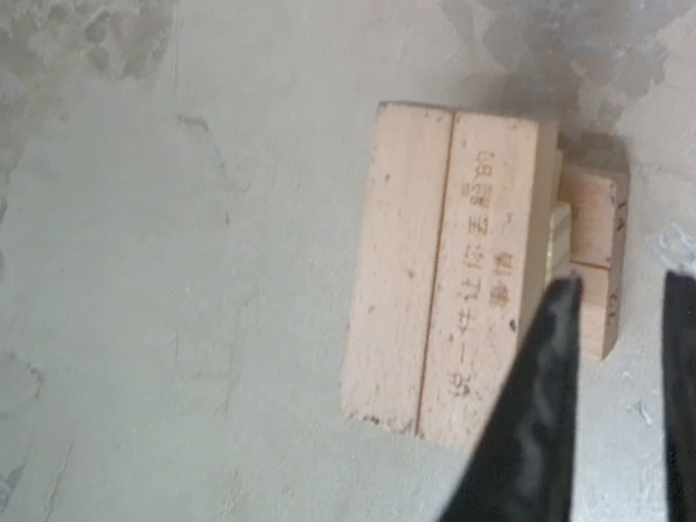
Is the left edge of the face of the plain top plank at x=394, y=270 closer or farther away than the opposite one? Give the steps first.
Normal (right, down, forward): [-0.61, 0.17, -0.77]
Result: Farther away.

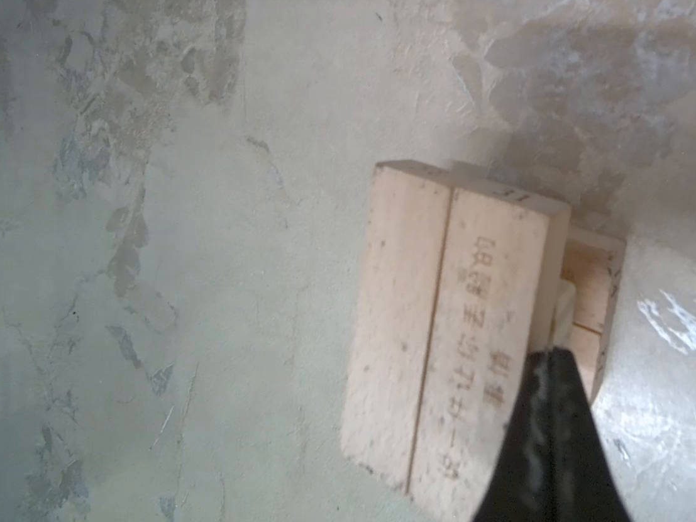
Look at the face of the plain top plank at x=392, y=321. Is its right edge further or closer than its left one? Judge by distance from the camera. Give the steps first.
Normal (right, down, forward): [-0.75, 0.20, -0.63]
Result: Closer.

